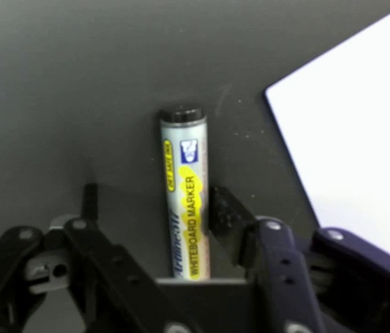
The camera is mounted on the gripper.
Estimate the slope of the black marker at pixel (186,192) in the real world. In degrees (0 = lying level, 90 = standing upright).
0°.
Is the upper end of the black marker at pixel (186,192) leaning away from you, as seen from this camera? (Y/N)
N
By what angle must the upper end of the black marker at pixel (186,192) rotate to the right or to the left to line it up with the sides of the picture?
Turn it 2° to the right.
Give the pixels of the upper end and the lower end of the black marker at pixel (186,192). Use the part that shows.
(183,107) and (190,280)
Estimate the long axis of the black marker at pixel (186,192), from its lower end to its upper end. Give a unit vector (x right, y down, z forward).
[-0.03, -0.93, -0.37]
